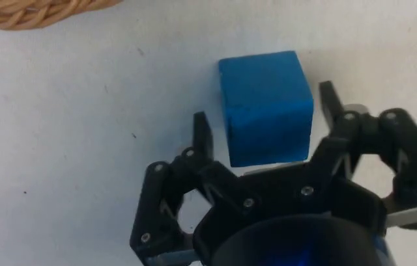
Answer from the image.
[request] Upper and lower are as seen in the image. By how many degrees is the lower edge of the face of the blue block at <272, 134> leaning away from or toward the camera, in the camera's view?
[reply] 40 degrees away from the camera
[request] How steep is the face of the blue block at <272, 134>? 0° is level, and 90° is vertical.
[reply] 3 degrees
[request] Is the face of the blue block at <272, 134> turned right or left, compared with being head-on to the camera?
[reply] right
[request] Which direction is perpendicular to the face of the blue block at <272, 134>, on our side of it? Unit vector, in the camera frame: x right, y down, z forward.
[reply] [0.08, 0.63, -0.77]
